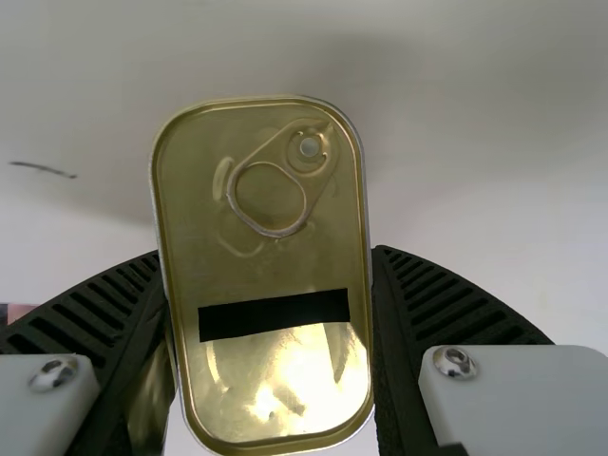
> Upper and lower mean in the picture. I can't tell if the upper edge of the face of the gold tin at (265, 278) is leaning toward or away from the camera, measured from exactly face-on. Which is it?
Toward.
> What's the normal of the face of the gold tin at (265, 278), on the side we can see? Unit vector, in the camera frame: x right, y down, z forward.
[0.13, 0.08, -0.99]
